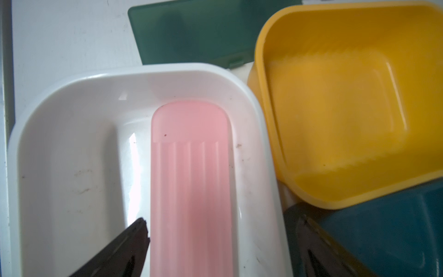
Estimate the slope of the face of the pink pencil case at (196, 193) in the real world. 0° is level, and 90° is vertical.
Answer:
3 deg
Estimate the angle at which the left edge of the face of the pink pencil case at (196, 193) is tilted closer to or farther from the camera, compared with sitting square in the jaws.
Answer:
11 deg closer
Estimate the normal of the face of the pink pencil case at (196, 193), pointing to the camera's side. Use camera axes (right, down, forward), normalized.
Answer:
x=0.19, y=-0.09, z=-0.98
